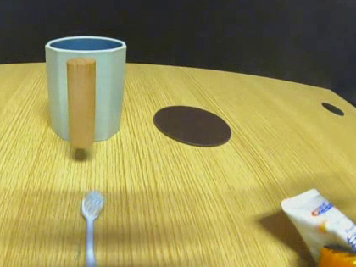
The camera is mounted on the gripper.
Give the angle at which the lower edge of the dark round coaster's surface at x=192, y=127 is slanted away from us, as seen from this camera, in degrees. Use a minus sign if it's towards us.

-58

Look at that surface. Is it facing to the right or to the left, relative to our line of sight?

right

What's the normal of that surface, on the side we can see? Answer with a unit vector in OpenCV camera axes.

(0.21, -0.81, -0.55)

